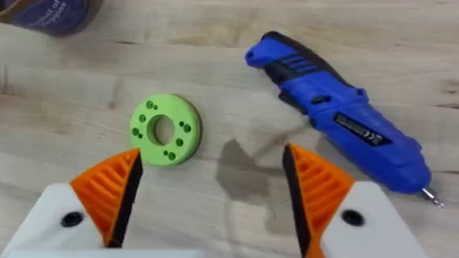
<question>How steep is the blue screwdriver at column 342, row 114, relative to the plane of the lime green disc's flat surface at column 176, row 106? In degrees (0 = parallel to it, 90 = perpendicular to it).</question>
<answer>0 degrees</answer>
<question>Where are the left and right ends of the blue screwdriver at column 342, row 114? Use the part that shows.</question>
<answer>column 260, row 37 and column 441, row 207</answer>
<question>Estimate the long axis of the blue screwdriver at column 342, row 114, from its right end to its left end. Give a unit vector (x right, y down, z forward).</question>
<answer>x=-0.67, y=-0.72, z=0.20</answer>
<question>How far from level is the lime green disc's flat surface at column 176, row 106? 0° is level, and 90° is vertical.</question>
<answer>1 degree</answer>
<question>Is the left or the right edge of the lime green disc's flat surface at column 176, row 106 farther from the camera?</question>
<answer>the left edge</answer>
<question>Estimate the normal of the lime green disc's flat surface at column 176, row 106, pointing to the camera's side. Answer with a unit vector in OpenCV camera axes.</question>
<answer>x=-0.25, y=-0.05, z=-0.97</answer>
